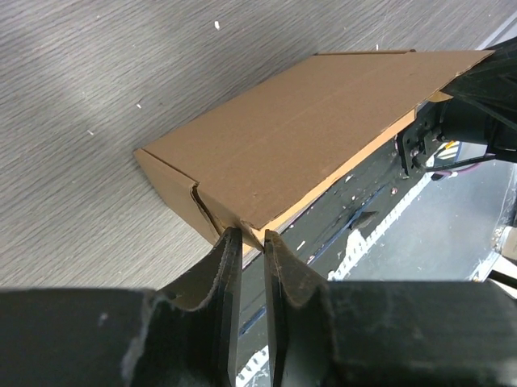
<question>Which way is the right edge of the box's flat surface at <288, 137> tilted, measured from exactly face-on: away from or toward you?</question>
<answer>toward me</answer>
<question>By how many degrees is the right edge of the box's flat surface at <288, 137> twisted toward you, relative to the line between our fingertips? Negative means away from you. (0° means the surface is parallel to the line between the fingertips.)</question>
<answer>16</answer>
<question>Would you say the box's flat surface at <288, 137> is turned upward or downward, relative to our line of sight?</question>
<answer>upward</answer>
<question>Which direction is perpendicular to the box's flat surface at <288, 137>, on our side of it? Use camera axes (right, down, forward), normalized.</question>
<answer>x=-0.26, y=-0.78, z=-0.57</answer>
